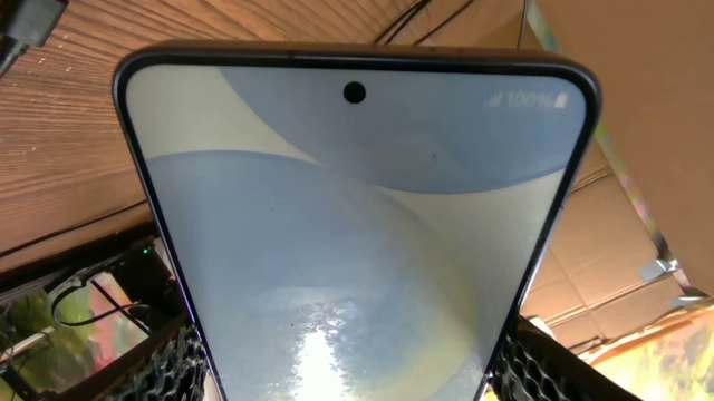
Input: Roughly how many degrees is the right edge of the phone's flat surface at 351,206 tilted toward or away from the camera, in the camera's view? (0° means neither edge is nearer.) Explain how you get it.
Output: Normal (right, down, forward): (0.00, 0.52, -0.85)
Result: 1 deg toward the camera
